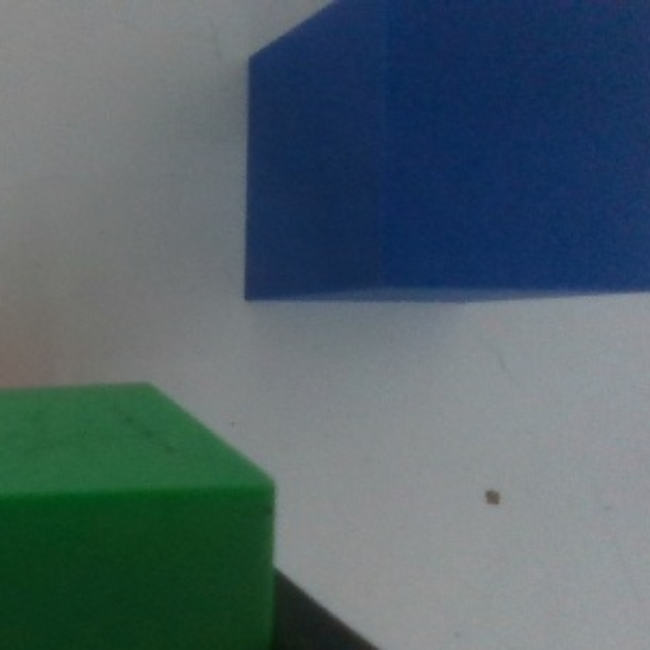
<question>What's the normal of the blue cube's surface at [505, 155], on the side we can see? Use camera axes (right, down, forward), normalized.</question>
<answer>[0.44, -0.01, -0.90]</answer>
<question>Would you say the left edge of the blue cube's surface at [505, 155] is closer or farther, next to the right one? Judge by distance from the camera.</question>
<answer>closer</answer>
